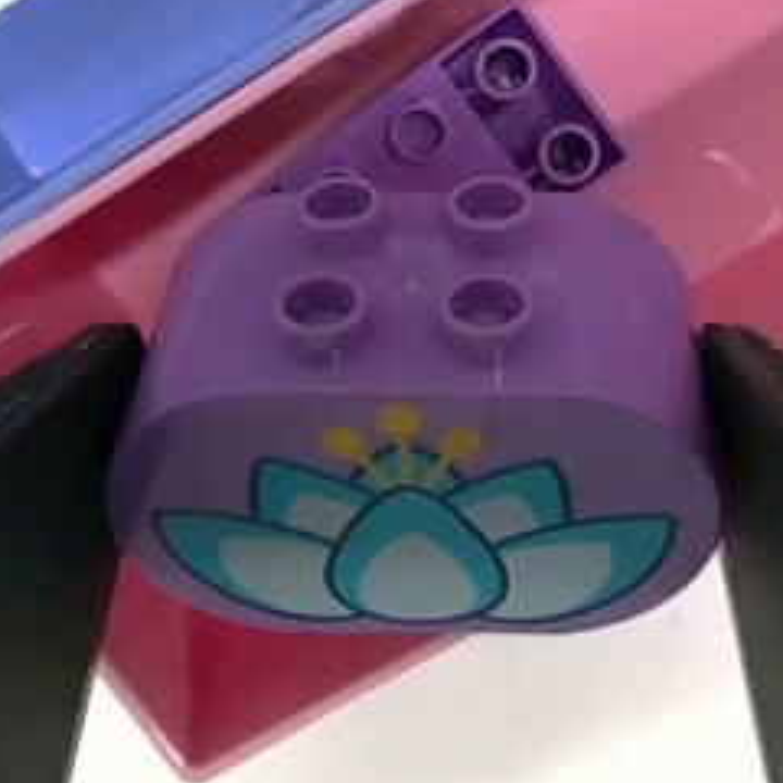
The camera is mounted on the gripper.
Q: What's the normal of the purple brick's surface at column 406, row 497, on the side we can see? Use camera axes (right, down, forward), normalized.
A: [-0.13, 0.62, -0.77]
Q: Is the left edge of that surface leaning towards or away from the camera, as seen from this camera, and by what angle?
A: away from the camera by 10 degrees
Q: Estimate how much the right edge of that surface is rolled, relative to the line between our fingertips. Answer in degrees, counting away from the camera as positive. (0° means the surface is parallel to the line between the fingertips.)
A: -5
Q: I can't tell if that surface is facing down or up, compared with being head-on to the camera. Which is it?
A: down
